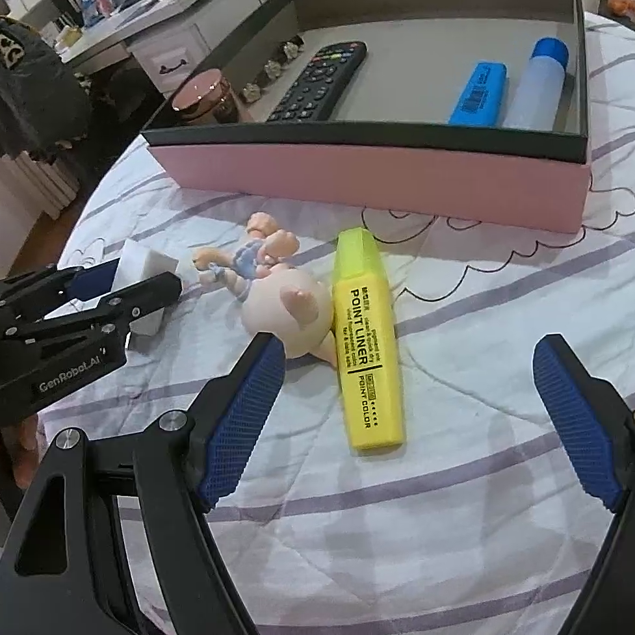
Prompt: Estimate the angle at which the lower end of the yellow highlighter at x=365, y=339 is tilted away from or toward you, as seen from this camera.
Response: toward by 23 degrees

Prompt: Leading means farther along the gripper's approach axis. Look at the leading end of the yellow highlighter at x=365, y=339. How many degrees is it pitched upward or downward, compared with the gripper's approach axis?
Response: up by 40 degrees

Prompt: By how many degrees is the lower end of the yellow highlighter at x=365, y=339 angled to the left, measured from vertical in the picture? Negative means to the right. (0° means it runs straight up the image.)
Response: -5

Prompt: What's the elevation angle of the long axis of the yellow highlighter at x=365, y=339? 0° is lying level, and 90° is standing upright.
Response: 1 degree

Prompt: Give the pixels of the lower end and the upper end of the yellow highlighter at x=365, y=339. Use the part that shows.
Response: x=377, y=448 and x=356, y=228

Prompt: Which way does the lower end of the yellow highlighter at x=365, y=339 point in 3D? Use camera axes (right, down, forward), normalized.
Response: [0.02, 0.91, -0.42]

